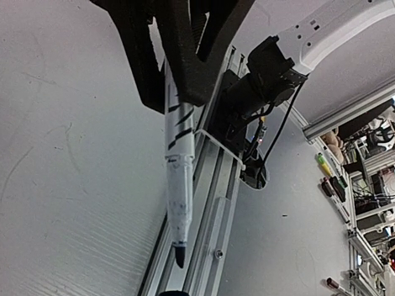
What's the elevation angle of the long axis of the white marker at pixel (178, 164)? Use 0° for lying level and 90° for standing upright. 16 degrees.
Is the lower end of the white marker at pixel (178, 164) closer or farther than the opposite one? Closer.
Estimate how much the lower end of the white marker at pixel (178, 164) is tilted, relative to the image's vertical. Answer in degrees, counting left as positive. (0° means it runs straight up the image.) -3
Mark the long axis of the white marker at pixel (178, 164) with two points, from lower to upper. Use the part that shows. (183, 267) and (174, 60)
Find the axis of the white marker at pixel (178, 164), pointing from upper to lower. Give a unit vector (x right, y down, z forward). [0.05, 0.98, -0.21]
